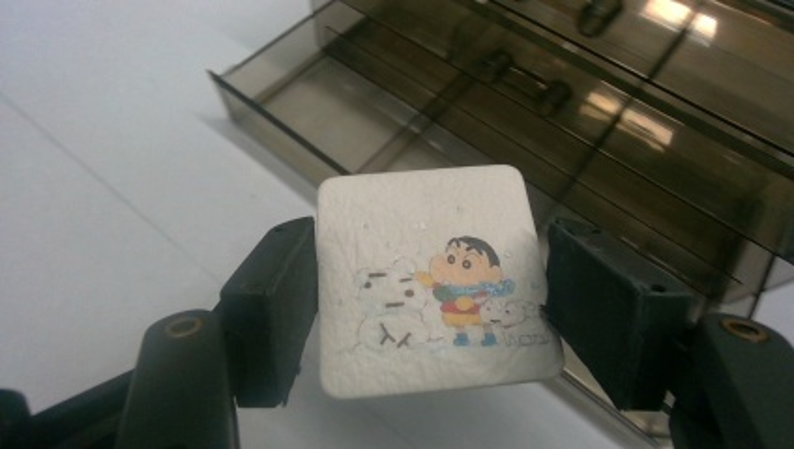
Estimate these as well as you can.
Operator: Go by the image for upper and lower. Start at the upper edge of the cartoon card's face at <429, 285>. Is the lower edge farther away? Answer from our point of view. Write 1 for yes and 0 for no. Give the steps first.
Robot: Normal (right, down, forward): [-0.01, -0.39, -0.92]
Result: 0
